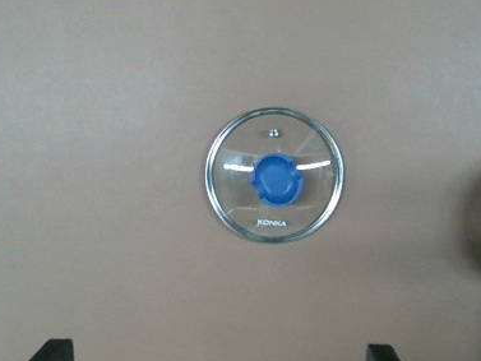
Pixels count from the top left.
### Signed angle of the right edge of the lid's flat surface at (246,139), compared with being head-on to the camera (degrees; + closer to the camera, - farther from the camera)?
0

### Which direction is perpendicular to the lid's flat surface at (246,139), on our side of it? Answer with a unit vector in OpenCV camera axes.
x=-0.01, y=0.08, z=-1.00

